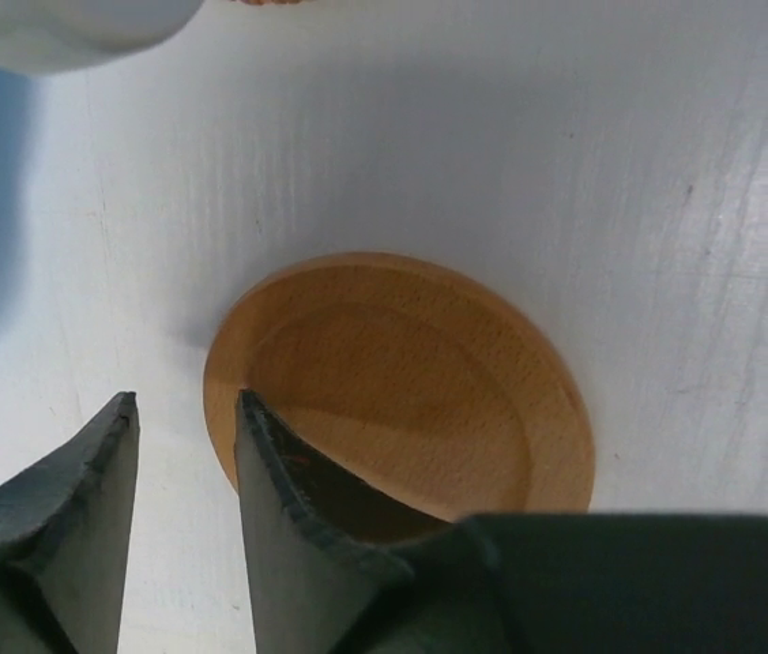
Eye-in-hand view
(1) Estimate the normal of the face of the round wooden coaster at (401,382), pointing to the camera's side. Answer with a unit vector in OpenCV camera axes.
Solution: [-0.31, 0.33, -0.89]
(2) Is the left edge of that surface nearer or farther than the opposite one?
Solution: Farther.
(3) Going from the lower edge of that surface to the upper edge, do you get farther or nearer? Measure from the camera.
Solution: Nearer.
